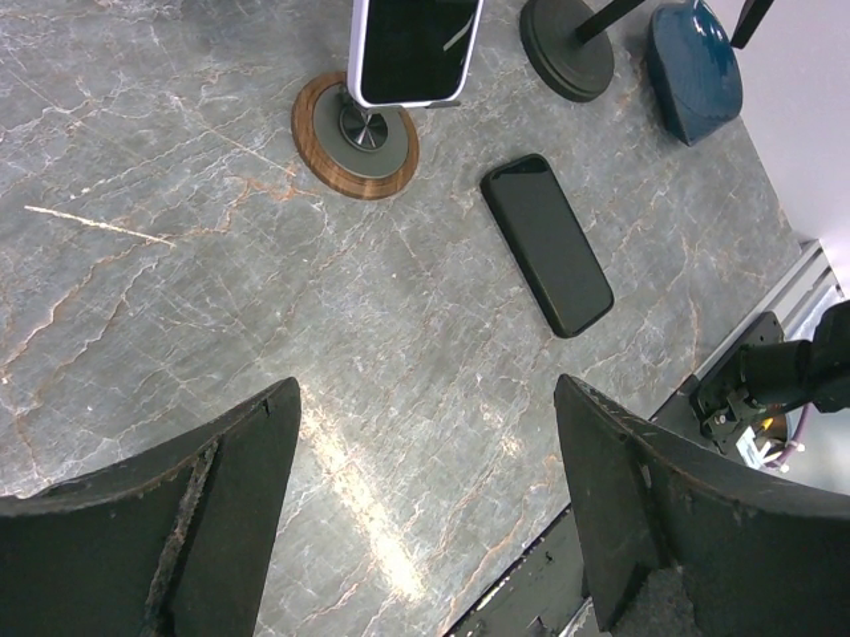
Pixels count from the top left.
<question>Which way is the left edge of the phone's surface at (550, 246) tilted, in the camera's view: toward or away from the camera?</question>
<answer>toward</answer>
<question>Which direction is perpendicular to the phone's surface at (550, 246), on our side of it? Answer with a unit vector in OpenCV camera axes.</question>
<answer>[0.49, -0.18, -0.85]</answer>
